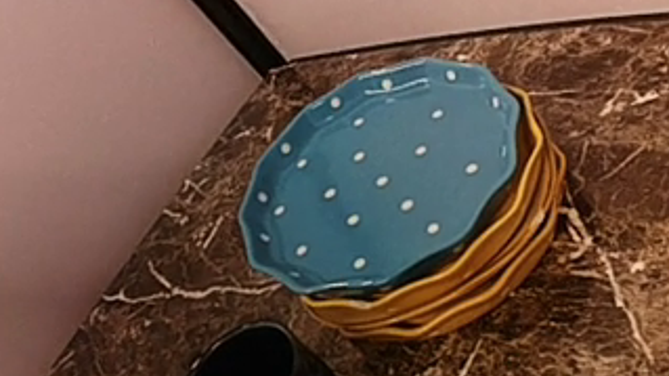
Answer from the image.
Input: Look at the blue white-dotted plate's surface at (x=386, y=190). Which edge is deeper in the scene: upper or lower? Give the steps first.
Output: Normal (right, down, forward): [-0.47, -0.63, -0.62]
Result: the upper edge
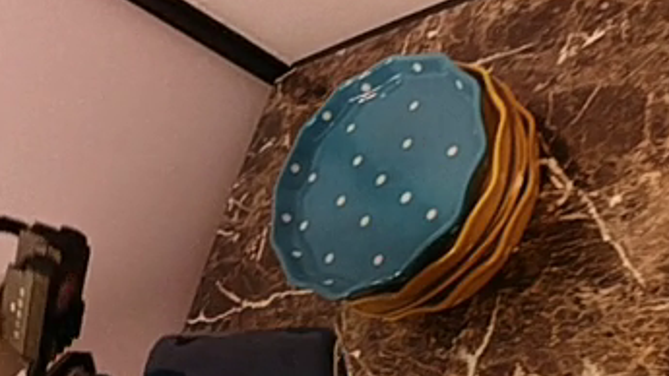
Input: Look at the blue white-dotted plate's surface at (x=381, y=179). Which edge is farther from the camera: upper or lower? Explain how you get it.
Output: Normal (right, down, forward): [-0.68, -0.41, -0.61]
Result: the upper edge
